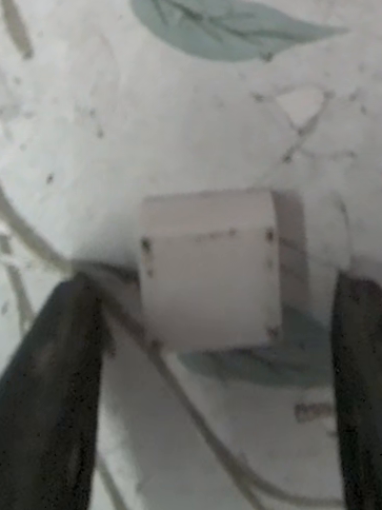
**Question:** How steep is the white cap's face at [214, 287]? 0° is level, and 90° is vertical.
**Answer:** 3 degrees

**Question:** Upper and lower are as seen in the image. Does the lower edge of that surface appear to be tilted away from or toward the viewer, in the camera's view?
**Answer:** away from the viewer

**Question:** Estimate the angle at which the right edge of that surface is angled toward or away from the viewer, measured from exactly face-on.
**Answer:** 3 degrees away from the viewer

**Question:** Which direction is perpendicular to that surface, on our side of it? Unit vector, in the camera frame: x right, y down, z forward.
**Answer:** (0.01, 0.53, -0.85)

